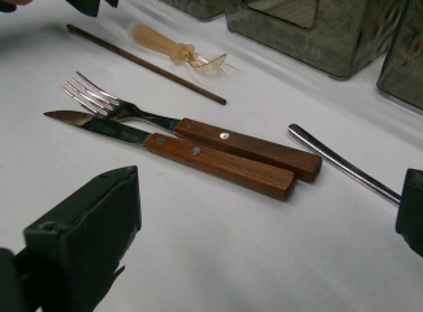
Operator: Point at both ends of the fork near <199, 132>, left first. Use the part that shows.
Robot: <60, 92> and <320, 167>
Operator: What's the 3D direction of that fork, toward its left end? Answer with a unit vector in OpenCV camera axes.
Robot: [-0.82, -0.27, 0.50]
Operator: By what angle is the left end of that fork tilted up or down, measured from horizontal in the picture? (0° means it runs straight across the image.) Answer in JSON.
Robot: {"direction": "up", "degrees": 16}
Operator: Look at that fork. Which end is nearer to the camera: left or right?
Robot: right
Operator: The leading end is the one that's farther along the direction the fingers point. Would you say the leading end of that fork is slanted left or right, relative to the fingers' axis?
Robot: left
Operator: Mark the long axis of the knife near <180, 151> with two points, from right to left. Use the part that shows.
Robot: <293, 188> and <47, 107>
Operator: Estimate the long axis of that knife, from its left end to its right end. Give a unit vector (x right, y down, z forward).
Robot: [0.84, 0.27, -0.47]
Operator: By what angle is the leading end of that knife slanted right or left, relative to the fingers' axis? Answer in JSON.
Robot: {"direction": "left", "degrees": 63}
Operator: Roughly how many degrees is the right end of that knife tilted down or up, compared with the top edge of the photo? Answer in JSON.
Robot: {"direction": "down", "degrees": 18}
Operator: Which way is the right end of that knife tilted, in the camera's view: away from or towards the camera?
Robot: towards
